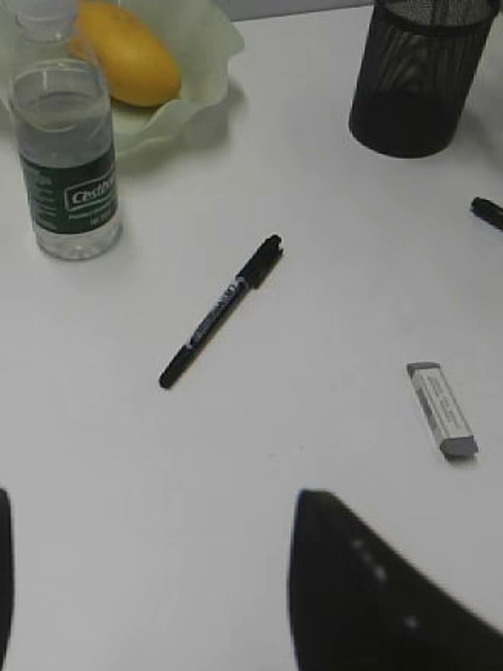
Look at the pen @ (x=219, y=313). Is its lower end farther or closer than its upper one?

Closer

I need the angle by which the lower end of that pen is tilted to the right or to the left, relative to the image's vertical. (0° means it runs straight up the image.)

Left by 39°

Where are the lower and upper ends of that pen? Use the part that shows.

(x=160, y=385) and (x=280, y=238)

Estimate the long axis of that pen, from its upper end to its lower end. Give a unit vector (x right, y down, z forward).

[-0.49, 0.65, -0.59]

